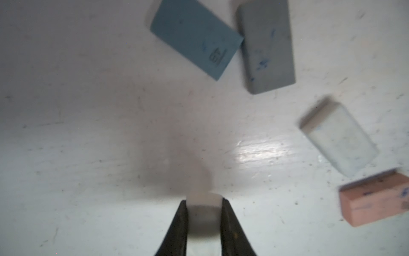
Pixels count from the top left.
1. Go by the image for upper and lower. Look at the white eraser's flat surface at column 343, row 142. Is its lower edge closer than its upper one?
no
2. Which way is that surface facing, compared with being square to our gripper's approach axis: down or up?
up
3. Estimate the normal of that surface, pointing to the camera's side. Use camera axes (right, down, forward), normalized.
[0.00, 0.28, -0.96]
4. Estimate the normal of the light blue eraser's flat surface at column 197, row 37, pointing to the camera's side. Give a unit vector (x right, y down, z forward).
[0.01, 0.27, -0.96]
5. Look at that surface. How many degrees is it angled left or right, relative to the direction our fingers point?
0°
